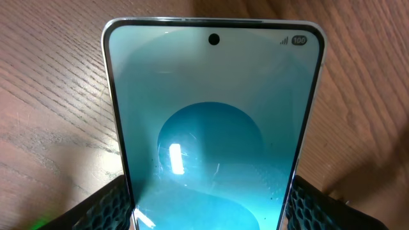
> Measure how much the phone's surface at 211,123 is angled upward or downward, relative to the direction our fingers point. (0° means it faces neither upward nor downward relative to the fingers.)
up by 3°
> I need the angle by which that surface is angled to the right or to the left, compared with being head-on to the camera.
0°
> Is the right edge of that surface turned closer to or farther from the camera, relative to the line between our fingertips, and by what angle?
closer by 1°
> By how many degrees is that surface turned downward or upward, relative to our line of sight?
down by 25°
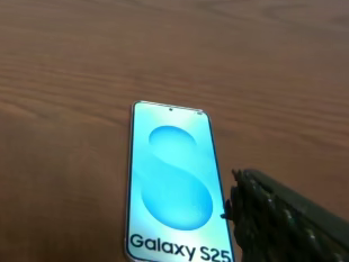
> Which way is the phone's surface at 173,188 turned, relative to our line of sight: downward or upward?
up
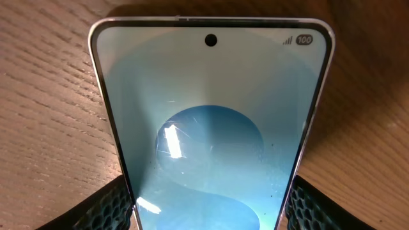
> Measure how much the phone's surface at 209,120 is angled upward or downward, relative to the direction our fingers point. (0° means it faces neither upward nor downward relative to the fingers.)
down by 3°
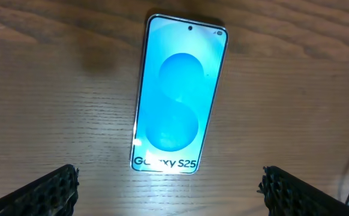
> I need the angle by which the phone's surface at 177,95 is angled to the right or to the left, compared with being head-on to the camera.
right by 11°
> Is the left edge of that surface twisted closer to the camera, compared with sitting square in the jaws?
yes
